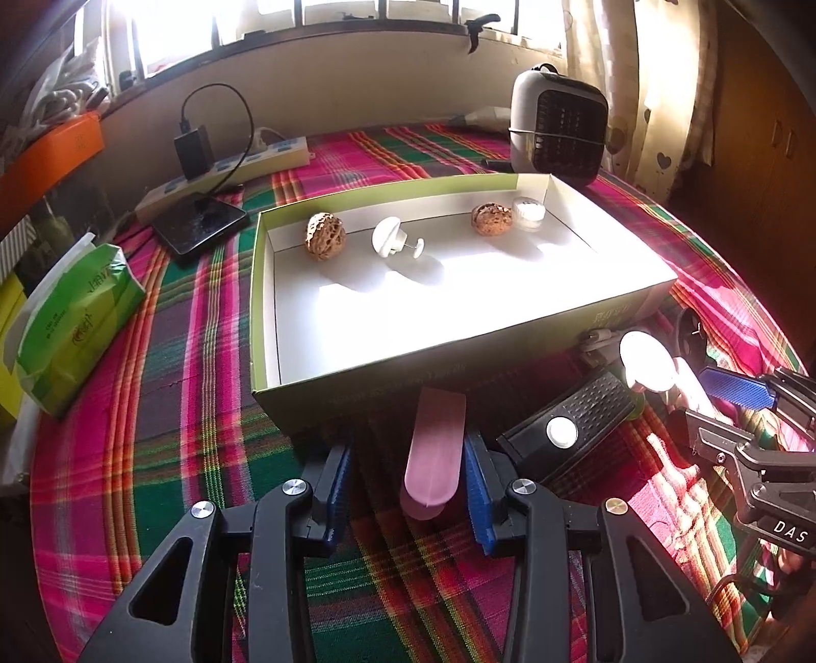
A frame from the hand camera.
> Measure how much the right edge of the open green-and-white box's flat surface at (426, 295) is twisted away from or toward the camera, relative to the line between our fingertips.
toward by 1 deg
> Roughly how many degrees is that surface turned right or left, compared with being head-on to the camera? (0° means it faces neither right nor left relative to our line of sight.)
right by 4 deg
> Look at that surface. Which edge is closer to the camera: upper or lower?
lower
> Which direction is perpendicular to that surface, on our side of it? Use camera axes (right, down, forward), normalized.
(0.00, -0.64, -0.77)
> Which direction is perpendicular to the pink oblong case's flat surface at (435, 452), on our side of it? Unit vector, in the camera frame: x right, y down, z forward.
(0.05, -0.70, -0.71)
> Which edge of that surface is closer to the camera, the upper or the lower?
lower
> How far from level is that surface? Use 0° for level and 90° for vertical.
5 deg
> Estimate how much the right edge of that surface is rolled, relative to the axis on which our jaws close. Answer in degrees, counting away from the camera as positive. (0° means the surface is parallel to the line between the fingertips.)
2
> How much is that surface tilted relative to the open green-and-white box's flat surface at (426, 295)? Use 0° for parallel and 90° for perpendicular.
5 deg
